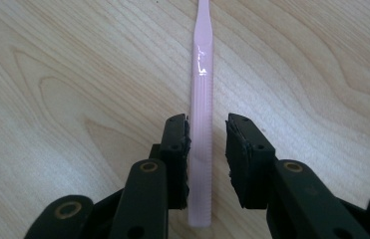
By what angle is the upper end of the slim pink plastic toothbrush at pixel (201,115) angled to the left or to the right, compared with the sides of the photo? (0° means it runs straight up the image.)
right by 1°
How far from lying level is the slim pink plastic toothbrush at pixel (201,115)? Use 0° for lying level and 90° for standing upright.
1°
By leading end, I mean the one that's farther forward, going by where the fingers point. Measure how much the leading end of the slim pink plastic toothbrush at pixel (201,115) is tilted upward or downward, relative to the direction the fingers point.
up by 66°
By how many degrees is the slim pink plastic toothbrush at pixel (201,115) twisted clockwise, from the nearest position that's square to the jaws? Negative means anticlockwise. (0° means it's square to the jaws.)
1
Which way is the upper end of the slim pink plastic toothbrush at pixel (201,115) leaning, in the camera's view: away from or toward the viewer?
away
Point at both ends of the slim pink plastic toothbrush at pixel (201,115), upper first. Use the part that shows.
(204,0) and (199,226)
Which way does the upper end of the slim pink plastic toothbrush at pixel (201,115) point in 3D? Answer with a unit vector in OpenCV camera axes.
(0.03, -0.99, 0.12)
